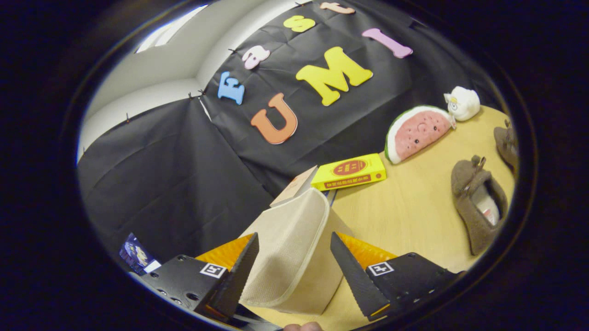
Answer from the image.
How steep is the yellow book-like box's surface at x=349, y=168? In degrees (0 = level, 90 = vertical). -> 15 degrees.
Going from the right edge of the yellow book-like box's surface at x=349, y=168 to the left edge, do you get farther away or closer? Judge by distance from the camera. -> Farther away.
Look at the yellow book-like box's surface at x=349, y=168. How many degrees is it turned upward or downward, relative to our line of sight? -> Up by 62 degrees.
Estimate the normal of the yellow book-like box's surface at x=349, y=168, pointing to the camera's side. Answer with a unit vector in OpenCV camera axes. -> (-0.40, -0.86, -0.30)
